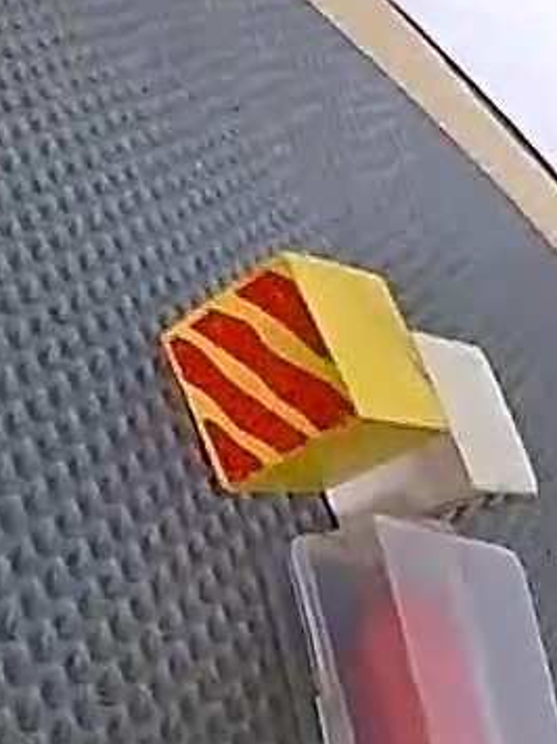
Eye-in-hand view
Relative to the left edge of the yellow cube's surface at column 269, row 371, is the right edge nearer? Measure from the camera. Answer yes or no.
Yes
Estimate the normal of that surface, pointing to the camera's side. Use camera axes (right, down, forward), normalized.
[-0.48, -0.08, -0.87]
